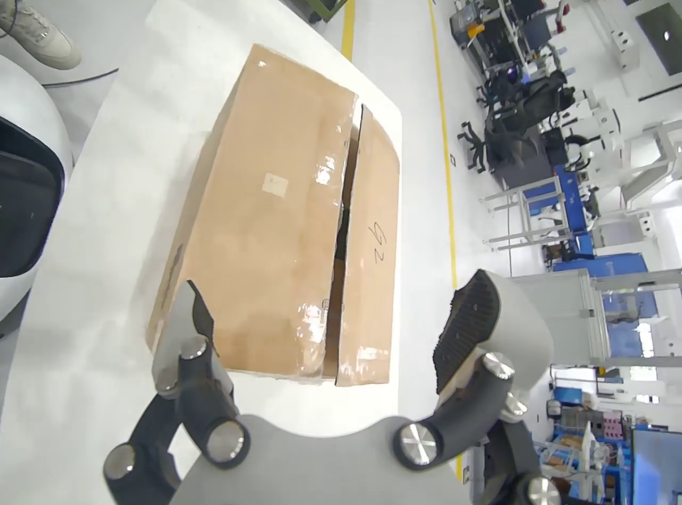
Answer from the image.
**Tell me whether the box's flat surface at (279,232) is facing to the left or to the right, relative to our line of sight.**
To the right

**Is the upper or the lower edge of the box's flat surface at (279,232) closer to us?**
The lower edge

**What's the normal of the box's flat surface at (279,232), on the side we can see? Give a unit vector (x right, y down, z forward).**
[0.50, -0.21, -0.84]

